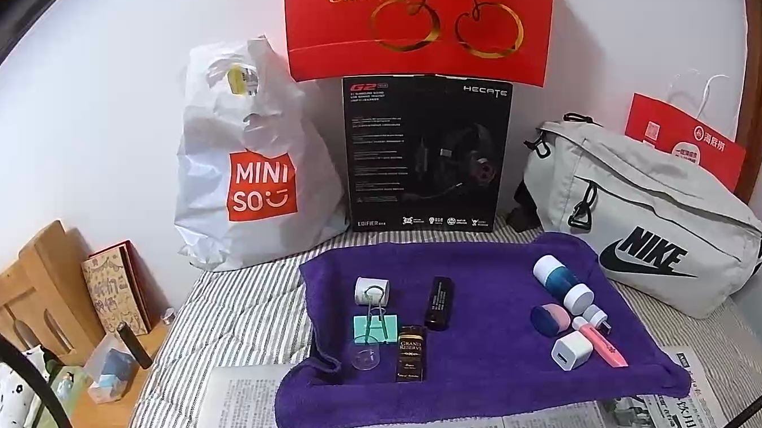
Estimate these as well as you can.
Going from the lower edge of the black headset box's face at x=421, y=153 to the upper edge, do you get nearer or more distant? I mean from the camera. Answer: Nearer
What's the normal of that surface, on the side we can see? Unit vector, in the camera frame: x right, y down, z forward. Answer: [-0.01, 0.43, -0.90]
